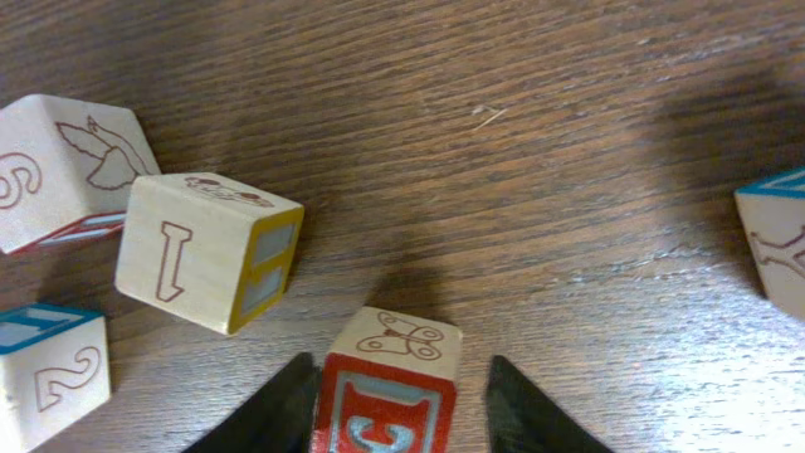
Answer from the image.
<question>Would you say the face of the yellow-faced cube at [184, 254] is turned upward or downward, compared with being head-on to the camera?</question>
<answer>Down.</answer>
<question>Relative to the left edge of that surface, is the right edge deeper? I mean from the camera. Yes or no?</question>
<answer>No.</answer>
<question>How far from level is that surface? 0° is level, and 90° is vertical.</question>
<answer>2°.</answer>
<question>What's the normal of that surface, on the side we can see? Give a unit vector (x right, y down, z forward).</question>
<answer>(-0.14, 0.15, -0.98)</answer>
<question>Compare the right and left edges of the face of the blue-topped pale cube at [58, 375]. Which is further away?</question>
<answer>Right.</answer>
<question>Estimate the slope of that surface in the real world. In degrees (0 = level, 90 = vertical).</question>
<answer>88°.</answer>
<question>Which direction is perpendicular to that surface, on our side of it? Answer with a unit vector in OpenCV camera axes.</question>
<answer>(0.98, 0.05, -0.19)</answer>
